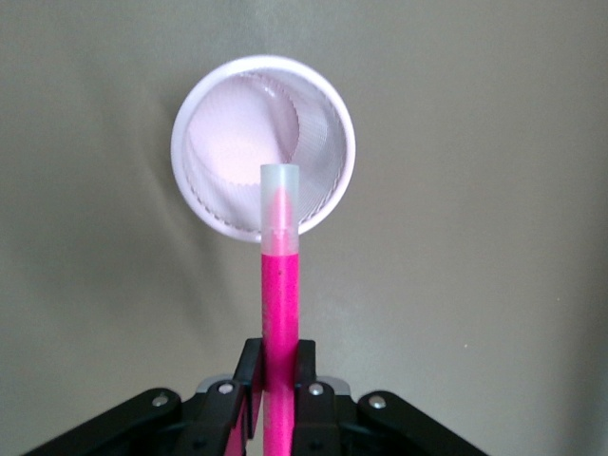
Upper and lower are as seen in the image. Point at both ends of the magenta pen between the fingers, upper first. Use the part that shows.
(279, 164) and (279, 455)
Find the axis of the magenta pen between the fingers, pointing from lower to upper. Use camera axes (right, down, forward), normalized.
[0.01, -1.00, -0.06]
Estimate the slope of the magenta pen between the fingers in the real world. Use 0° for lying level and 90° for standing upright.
18 degrees.
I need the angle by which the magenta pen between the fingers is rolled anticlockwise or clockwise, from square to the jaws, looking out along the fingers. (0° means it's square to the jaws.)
Clockwise by 1 degree.
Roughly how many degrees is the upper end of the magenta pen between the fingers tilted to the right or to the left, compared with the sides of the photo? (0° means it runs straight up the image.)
0 degrees.
